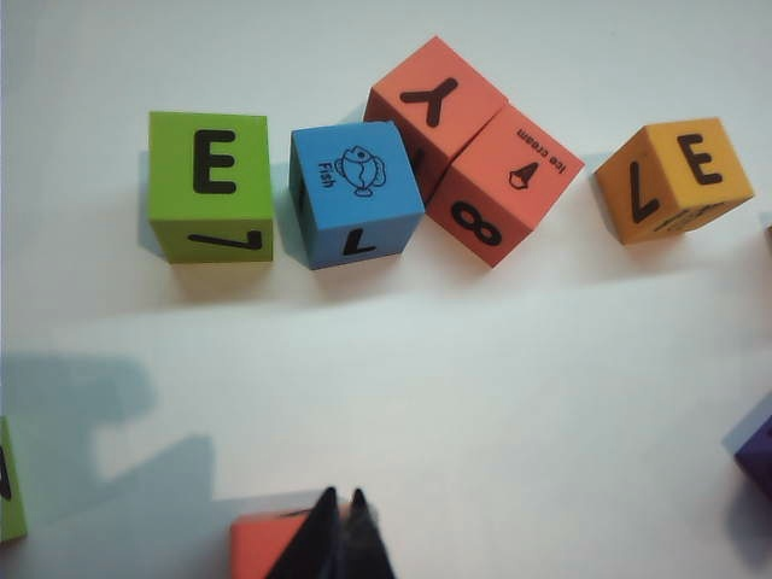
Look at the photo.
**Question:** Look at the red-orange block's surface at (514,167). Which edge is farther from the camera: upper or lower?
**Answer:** upper

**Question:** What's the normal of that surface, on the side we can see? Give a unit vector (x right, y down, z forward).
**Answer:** (0.19, -0.32, -0.93)

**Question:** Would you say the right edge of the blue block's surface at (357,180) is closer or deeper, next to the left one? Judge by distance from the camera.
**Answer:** deeper

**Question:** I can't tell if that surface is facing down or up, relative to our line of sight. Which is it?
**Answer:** up

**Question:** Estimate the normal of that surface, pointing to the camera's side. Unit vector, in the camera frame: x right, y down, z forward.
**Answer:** (0.19, -0.31, -0.93)

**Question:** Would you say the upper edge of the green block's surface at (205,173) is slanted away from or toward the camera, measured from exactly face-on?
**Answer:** away

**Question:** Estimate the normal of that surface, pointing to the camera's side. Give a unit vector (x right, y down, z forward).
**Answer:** (0.19, -0.31, -0.93)

